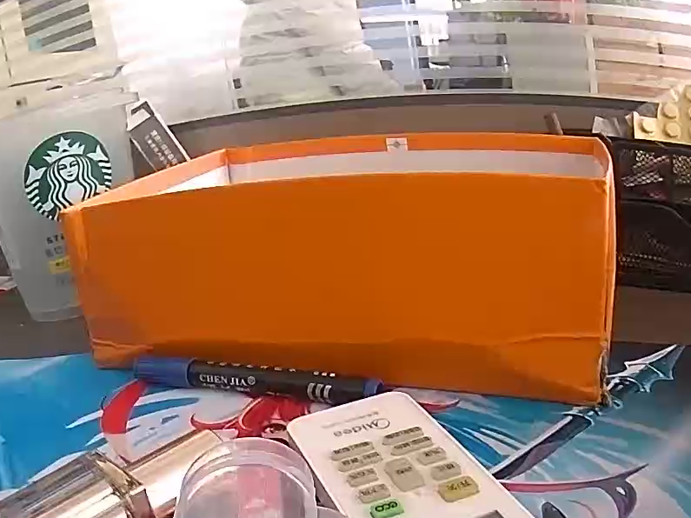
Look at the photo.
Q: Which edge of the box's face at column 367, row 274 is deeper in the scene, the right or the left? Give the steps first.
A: Normal (right, down, forward): x=-0.33, y=0.26, z=-0.91
Result: The left edge
